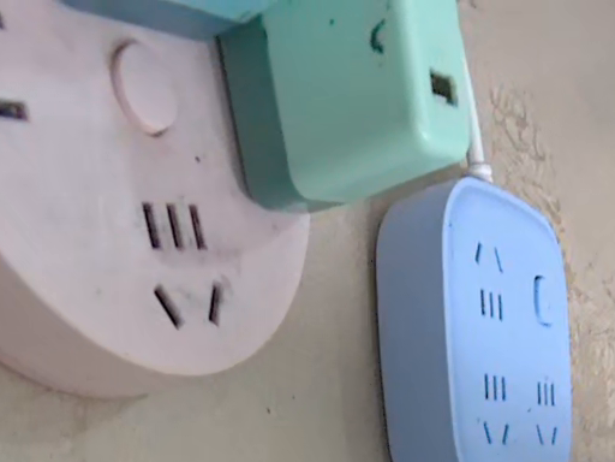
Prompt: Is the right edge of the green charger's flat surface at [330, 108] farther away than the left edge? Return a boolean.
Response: false

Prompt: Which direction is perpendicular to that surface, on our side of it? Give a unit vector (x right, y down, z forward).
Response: x=-0.53, y=0.09, z=-0.84

